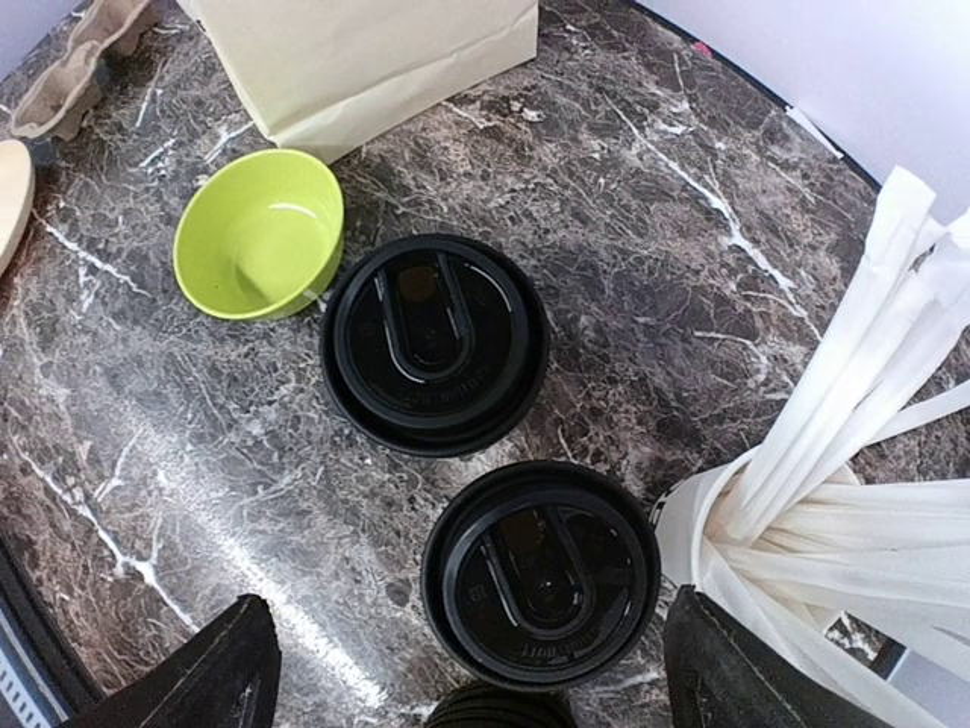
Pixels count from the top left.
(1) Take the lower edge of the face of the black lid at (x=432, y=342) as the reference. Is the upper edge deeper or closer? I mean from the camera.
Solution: Deeper.
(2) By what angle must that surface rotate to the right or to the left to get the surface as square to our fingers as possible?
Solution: 0°.
